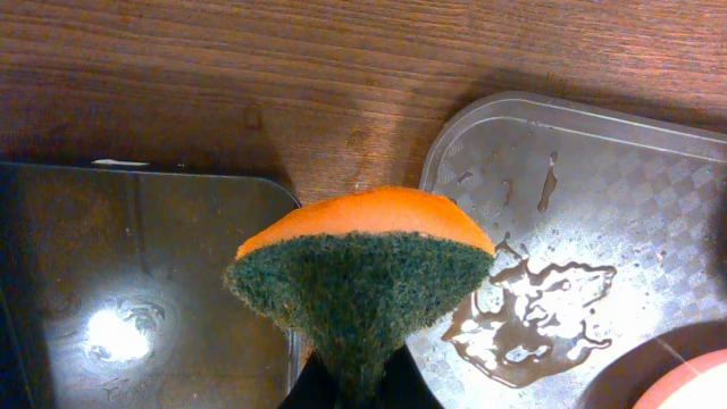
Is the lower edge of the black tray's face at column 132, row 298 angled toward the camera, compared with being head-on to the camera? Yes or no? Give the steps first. Normal (right, down, forward): [0.09, 0.33, -0.94]
Result: no
